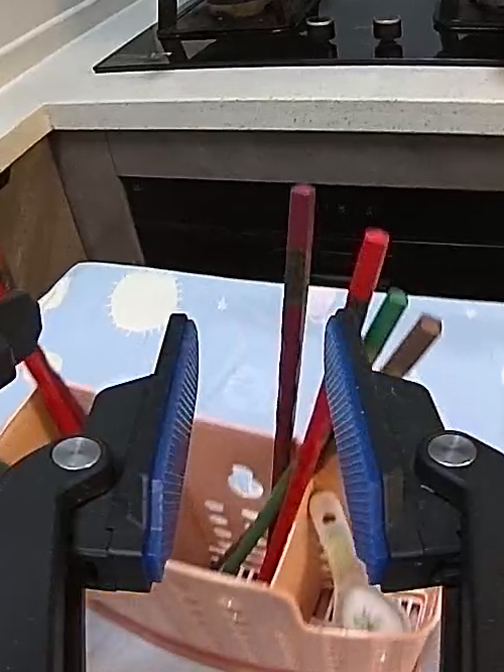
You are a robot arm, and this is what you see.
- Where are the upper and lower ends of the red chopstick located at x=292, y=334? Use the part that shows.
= x=303, y=184 and x=279, y=482
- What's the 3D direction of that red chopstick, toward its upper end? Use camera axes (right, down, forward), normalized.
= (0.04, -0.87, -0.49)
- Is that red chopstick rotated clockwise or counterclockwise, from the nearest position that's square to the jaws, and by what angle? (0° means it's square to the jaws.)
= 3 degrees clockwise
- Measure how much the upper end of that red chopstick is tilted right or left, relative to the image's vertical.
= 5 degrees right
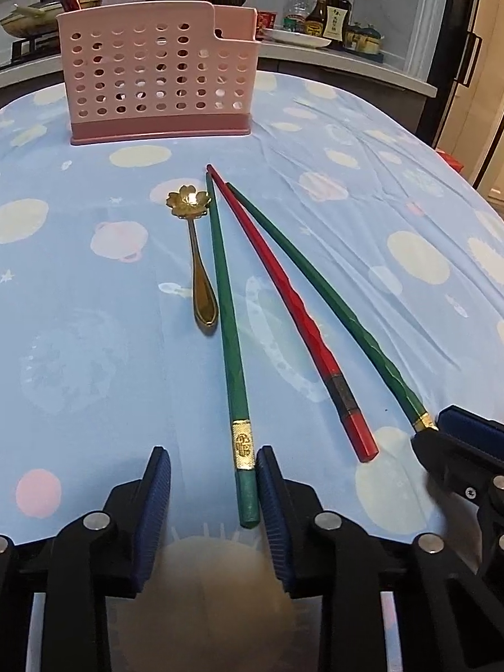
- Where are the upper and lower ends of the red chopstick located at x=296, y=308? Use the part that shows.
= x=207, y=165 and x=370, y=460
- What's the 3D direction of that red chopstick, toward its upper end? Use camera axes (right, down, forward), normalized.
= (-0.34, -0.78, 0.53)
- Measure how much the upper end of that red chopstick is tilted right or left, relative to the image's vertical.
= 29 degrees left
